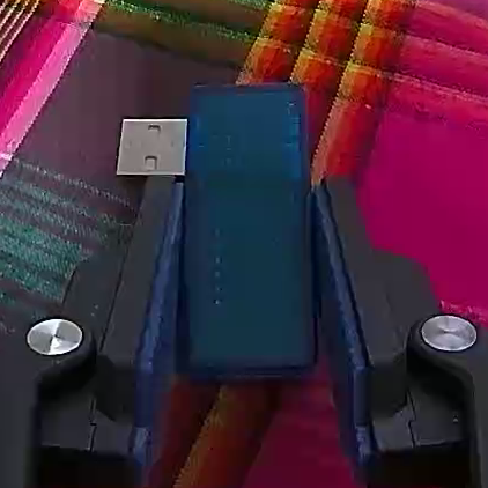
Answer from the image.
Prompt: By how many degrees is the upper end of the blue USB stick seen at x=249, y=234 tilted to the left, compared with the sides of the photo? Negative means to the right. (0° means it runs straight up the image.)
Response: -1

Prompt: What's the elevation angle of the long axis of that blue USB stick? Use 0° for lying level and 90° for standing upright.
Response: 2°.

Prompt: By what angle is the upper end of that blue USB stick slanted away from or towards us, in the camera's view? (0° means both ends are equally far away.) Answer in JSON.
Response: {"direction": "away", "degrees": 20}

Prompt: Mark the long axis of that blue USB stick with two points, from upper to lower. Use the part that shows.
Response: x=253, y=85 and x=245, y=381

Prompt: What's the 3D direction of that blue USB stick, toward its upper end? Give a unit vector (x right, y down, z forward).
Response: [0.03, -0.95, 0.31]

